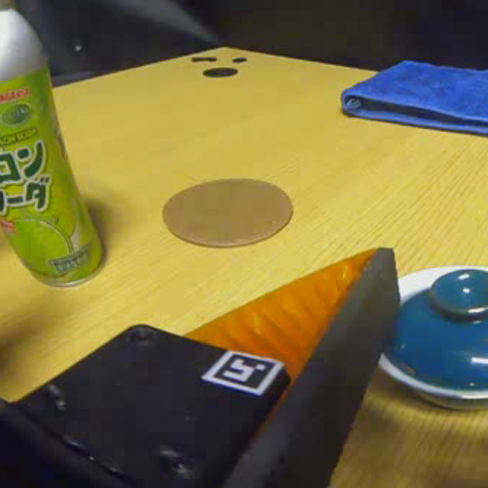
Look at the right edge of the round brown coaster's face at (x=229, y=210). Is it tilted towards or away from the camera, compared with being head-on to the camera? Towards
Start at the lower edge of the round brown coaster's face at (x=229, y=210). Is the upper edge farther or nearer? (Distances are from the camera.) Farther
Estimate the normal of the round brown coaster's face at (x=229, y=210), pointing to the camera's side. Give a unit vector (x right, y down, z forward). [-0.14, -0.80, -0.58]
